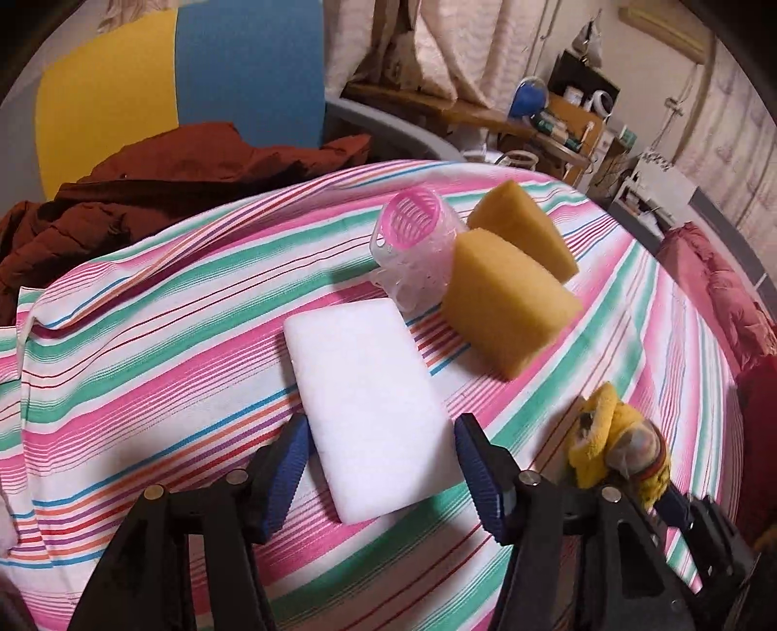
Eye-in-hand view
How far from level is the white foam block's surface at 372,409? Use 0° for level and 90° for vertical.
7°.
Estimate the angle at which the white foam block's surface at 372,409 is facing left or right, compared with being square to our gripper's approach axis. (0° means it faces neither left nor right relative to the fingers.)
Right by 11°.
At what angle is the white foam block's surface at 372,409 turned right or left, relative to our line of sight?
Right by 7°.
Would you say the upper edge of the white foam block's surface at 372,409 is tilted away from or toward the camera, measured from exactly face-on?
Away.
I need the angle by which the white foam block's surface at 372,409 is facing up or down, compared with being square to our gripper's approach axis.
Up by 44°.
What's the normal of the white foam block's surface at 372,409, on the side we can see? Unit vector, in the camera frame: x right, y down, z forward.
[0.17, -0.54, -0.83]
